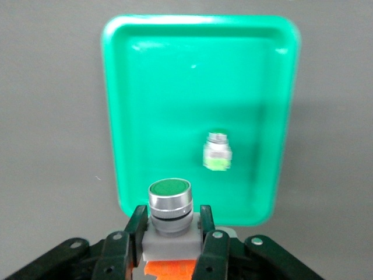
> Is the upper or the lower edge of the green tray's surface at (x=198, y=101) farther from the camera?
the lower edge
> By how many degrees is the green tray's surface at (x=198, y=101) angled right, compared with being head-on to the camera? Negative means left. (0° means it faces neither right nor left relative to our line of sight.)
0
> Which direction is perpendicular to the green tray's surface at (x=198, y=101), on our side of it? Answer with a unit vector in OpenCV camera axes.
[-0.05, 0.33, -0.94]
